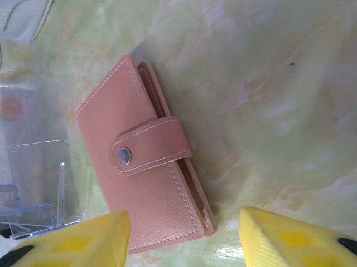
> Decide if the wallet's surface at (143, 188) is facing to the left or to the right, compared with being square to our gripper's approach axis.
Left.
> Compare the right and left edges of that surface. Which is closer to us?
Right.
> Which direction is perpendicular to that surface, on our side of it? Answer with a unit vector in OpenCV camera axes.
(-0.59, 0.10, -0.80)
